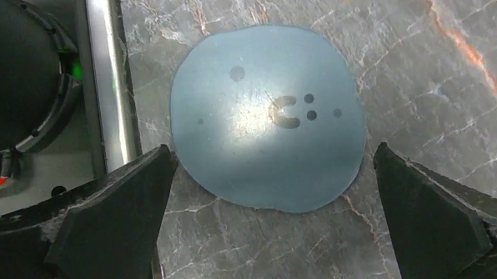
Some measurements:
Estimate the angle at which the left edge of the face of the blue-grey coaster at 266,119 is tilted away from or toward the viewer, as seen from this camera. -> 1 deg away
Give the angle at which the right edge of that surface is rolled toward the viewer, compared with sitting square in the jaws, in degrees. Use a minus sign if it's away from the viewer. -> -1
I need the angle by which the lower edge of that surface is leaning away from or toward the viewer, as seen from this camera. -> 9 deg toward
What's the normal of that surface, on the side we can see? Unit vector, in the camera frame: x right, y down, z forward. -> x=-0.07, y=-0.10, z=-0.99
